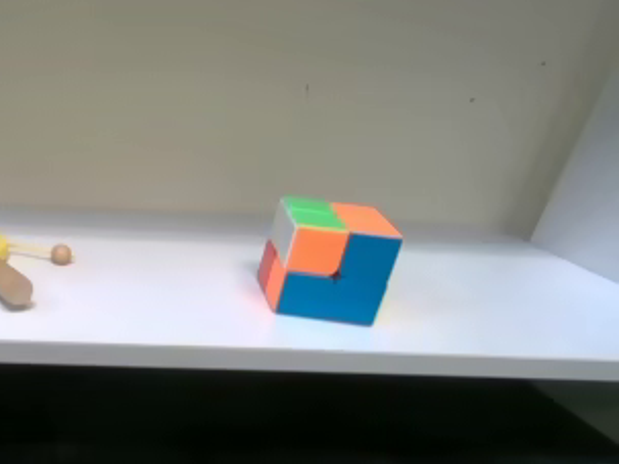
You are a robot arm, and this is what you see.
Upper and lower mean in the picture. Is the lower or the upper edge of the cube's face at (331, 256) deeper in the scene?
Lower.
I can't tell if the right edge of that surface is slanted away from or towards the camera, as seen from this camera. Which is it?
Away.
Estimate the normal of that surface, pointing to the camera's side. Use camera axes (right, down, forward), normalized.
[0.22, 0.37, -0.90]
